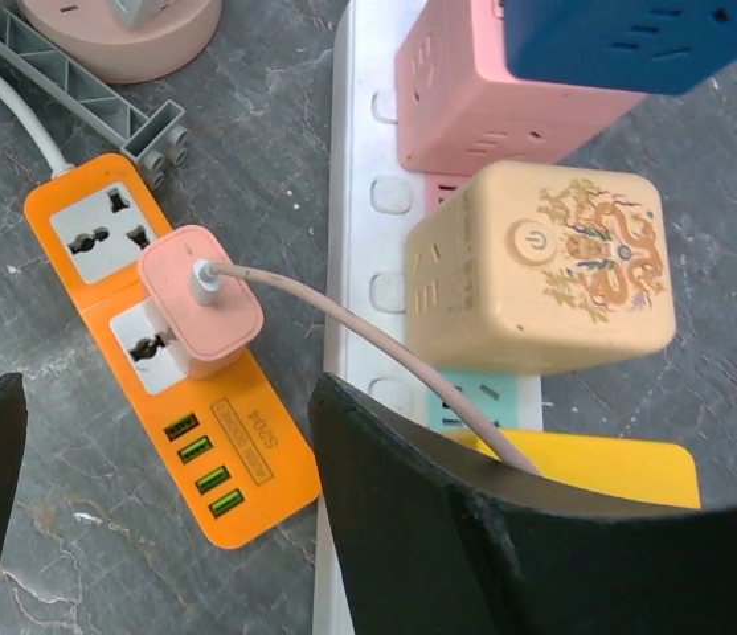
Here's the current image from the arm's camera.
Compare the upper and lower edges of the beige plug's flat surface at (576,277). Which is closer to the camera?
the lower edge
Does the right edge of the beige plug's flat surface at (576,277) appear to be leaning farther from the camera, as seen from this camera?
yes
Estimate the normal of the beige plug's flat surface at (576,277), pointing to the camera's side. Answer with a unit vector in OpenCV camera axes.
(0.34, -0.23, -0.91)
